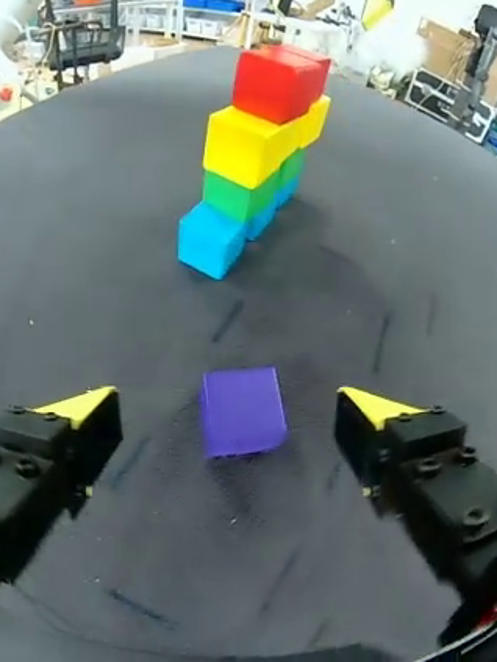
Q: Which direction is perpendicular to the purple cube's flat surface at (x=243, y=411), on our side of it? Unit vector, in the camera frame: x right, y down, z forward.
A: x=0.15, y=-0.49, z=-0.86
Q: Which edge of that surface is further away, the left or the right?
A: right
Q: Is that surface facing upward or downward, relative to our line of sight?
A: up
